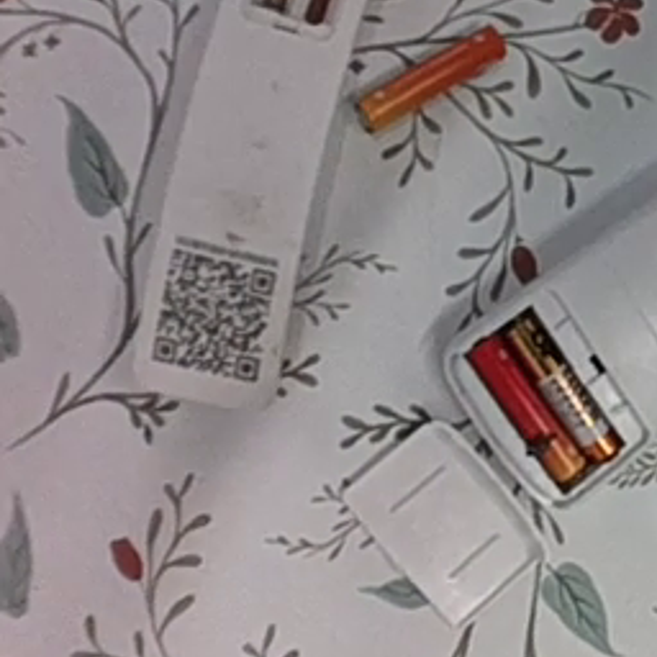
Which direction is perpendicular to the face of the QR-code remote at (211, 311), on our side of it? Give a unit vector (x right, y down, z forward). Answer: (0.05, 0.01, -1.00)
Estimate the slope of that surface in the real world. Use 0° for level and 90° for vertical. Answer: 1 degree
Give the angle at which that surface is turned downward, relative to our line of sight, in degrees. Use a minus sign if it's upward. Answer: -1
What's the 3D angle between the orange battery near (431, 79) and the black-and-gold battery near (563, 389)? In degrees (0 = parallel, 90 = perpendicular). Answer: 90 degrees
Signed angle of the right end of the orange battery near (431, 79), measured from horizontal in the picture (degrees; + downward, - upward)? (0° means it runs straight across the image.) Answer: -30
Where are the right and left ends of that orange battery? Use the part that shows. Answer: (503, 38) and (359, 121)
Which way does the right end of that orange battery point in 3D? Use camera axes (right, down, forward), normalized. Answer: (0.82, -0.57, 0.04)
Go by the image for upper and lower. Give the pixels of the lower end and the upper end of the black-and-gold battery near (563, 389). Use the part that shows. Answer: (613, 458) and (515, 319)
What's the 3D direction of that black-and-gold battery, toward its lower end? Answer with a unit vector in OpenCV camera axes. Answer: (0.57, 0.82, 0.03)
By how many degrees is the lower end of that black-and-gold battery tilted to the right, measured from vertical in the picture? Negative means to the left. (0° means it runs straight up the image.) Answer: 35
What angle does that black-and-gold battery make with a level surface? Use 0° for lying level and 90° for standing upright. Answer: 1 degree
